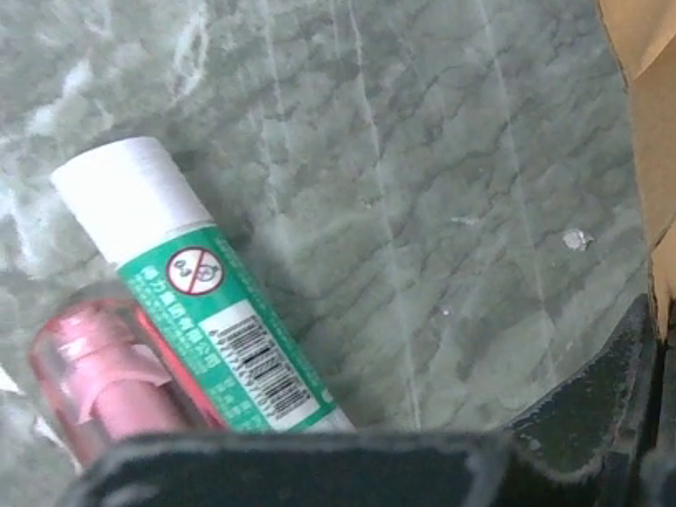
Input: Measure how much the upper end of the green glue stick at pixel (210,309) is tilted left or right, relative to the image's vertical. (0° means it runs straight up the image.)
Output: left by 37°
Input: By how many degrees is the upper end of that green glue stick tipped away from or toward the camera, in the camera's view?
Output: away by 5°
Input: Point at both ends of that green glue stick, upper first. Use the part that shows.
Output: (90,150) and (317,451)
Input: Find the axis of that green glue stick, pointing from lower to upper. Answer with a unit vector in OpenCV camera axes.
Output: x=-0.54, y=-0.84, z=0.07
